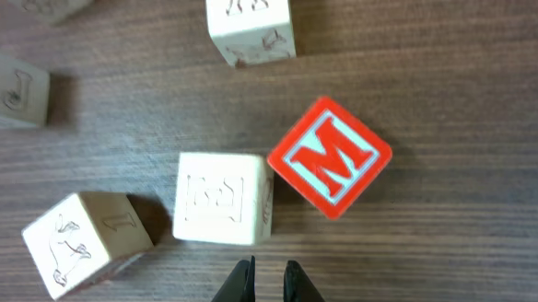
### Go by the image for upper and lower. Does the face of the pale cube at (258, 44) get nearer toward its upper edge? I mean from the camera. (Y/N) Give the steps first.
Normal (right, down, forward): (0.11, 0.98, -0.15)
Result: Y

